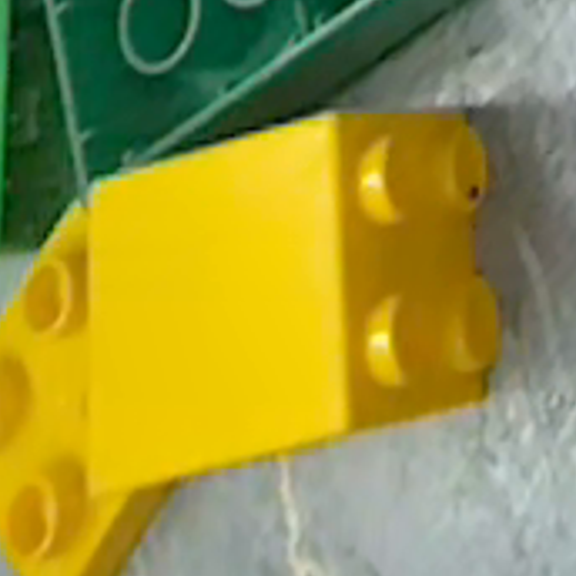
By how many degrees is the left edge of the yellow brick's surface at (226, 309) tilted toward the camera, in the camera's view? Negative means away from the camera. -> -37
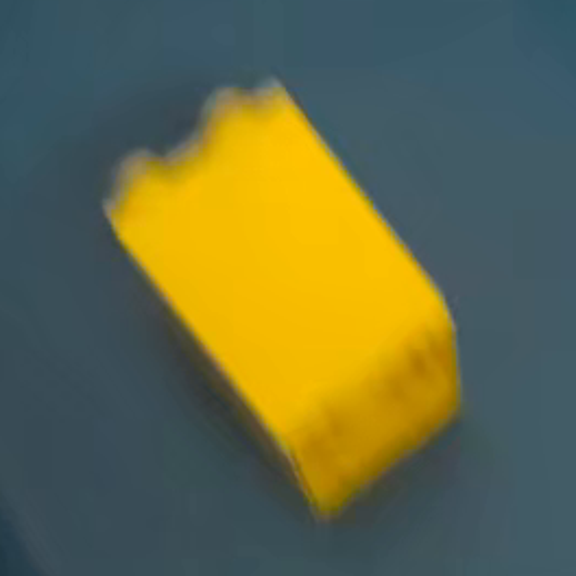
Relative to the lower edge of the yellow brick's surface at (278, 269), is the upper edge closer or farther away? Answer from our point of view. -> Farther away.
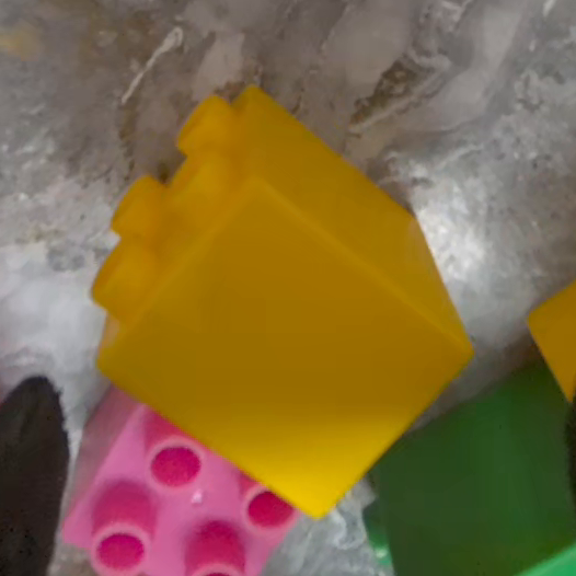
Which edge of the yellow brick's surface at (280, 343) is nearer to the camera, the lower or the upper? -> The upper edge.
